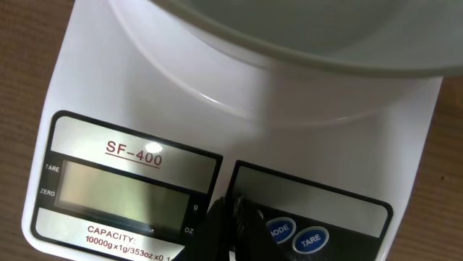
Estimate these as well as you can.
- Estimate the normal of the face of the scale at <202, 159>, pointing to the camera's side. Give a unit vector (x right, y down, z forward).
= (0.01, 0.12, -0.99)
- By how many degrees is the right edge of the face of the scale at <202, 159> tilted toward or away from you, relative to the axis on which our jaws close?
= away from me by 1 deg
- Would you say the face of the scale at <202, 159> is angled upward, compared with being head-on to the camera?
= no
